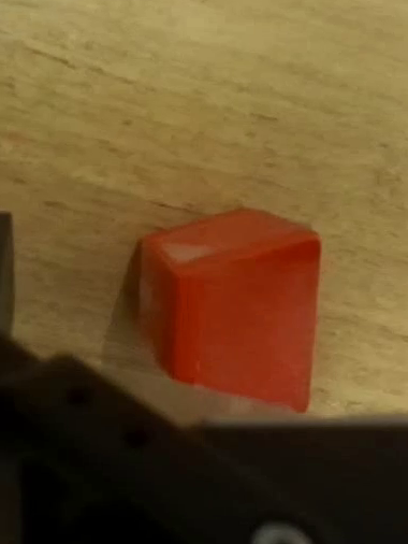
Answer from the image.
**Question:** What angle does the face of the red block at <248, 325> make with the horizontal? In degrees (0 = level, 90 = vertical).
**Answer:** 9°.

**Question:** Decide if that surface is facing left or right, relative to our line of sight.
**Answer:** Right.

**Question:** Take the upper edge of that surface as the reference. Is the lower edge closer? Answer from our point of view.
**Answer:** No.

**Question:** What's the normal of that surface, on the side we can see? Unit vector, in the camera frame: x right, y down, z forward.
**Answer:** (0.44, 0.27, -0.86)

